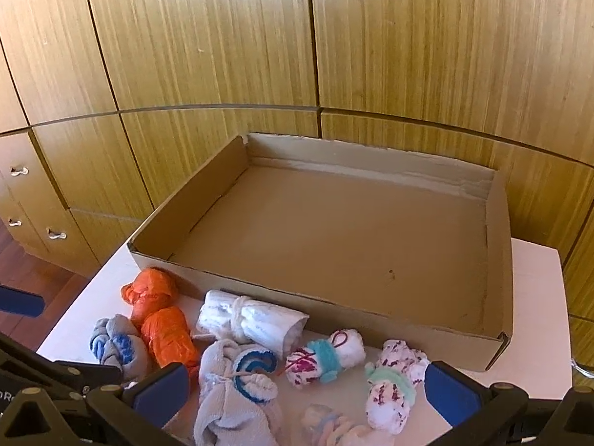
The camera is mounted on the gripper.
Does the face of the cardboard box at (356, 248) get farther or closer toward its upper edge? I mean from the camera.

farther

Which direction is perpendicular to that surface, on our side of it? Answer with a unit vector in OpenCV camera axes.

(-0.10, -0.76, -0.64)

